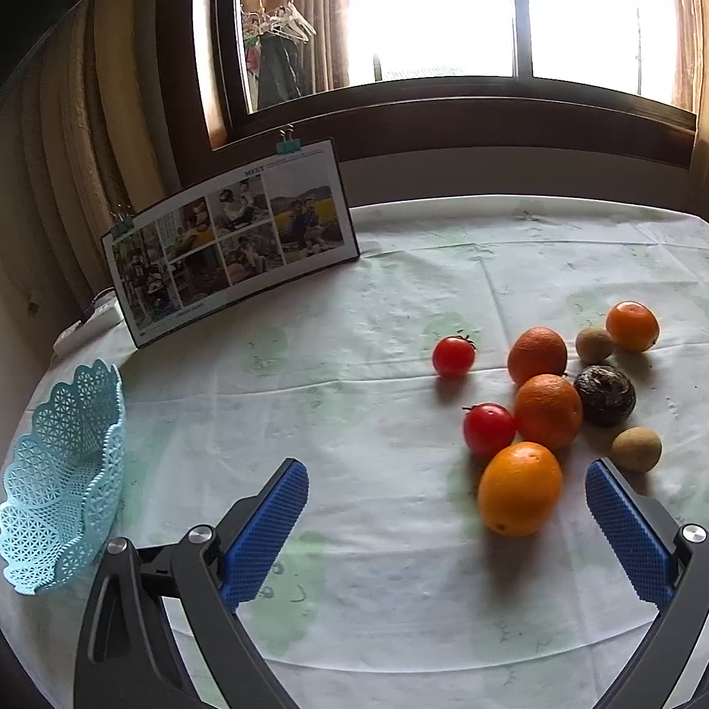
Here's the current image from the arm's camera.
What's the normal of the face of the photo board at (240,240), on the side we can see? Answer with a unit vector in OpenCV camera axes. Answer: (0.17, 0.33, -0.93)
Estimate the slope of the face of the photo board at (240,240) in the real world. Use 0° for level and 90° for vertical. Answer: 72 degrees
